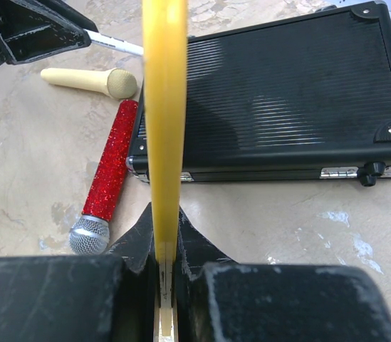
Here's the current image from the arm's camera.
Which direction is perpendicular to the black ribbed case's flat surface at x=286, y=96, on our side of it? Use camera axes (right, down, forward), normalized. (-0.26, -0.42, -0.87)
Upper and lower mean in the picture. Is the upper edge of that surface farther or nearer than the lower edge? farther
